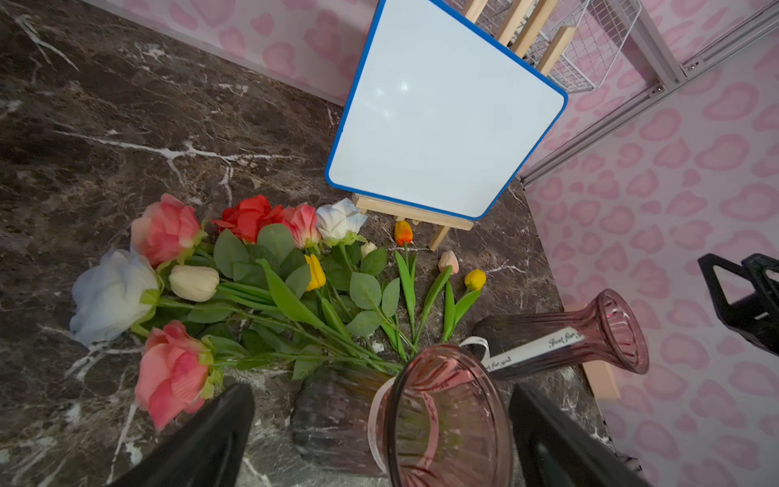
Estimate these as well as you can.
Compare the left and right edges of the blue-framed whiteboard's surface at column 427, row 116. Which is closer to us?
left
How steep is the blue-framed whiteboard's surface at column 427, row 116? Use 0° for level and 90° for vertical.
68°
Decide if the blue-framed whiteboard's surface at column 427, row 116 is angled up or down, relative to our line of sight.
down
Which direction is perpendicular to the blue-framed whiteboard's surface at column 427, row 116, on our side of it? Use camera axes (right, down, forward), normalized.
x=0.23, y=0.69, z=-0.69
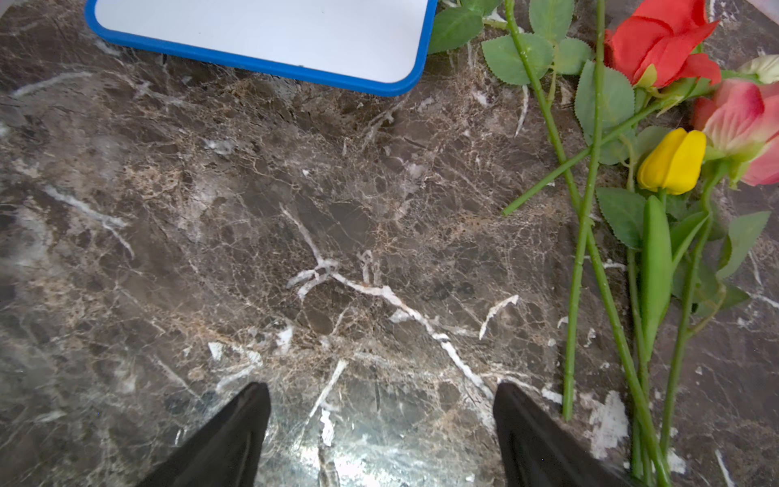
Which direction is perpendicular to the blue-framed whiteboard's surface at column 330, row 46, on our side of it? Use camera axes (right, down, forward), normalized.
x=0.00, y=-0.17, z=-0.99
